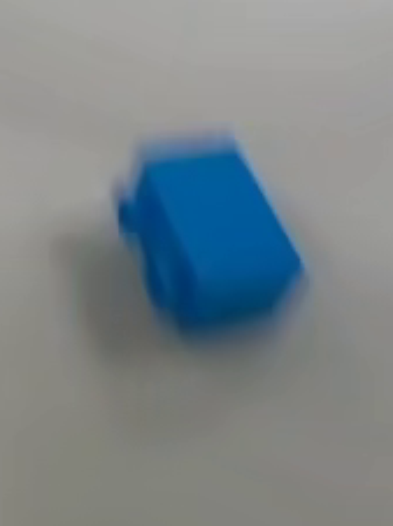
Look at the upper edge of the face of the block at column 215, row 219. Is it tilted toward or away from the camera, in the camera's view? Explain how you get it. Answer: Normal (right, down, forward): (0.15, -0.55, -0.82)
Result: Away from the camera
